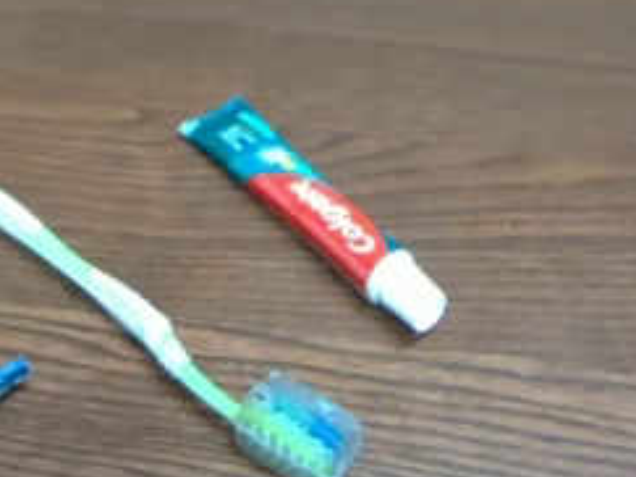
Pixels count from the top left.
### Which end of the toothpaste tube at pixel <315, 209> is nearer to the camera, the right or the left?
right

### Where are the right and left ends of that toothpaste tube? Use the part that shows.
<437, 321> and <199, 103>

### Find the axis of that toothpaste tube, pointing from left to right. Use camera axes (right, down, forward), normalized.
(0.61, 0.56, -0.57)

